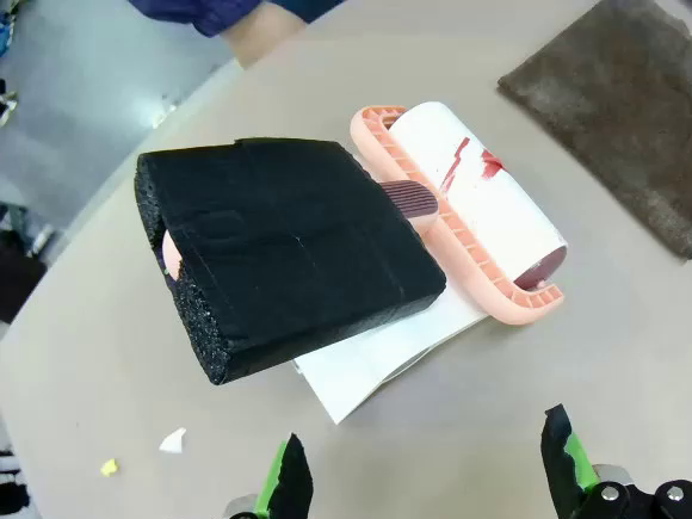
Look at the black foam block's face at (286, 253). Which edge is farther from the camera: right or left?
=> right
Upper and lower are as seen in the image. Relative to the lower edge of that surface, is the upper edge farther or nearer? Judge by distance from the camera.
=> farther
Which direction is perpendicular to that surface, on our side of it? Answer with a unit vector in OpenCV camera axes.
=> (0.44, -0.55, -0.71)
